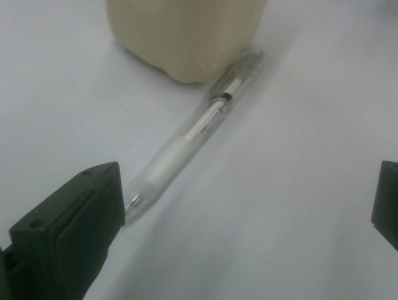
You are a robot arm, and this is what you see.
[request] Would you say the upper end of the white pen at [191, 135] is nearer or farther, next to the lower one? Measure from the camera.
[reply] Farther
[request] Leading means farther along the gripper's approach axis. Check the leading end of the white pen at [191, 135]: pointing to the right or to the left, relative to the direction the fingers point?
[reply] Right
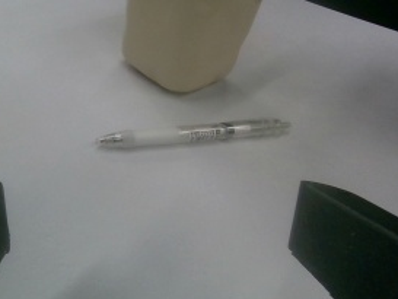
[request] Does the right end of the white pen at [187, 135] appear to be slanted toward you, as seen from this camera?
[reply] No
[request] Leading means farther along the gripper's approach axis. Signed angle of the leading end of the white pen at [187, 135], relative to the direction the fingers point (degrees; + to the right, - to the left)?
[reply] 73
